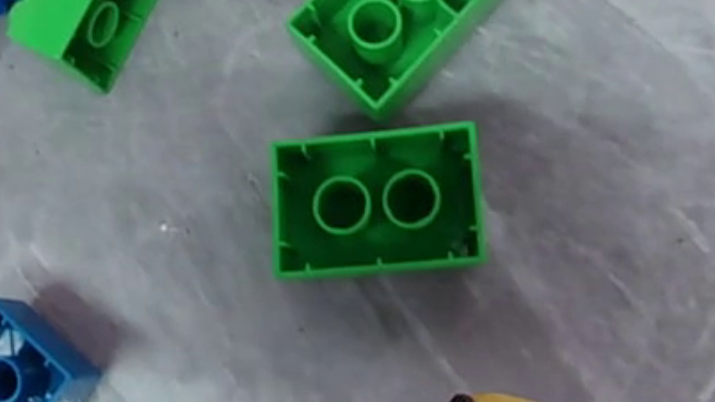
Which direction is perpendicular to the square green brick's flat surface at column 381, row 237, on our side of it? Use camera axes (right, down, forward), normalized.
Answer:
x=-0.13, y=-0.08, z=-0.99
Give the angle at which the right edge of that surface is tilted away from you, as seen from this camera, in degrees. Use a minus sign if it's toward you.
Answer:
-6
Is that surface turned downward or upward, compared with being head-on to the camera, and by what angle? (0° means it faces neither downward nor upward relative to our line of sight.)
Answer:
Upward by 2 degrees.
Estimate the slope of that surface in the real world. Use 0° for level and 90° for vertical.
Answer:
5 degrees.
